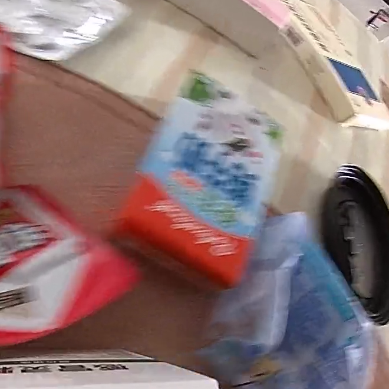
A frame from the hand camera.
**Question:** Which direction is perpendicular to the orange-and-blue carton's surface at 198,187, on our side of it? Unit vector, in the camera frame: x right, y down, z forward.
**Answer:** (0.43, -0.37, -0.83)

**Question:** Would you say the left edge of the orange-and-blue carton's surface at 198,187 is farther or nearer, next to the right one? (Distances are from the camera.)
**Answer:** nearer

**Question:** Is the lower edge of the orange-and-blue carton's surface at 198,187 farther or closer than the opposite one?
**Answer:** closer

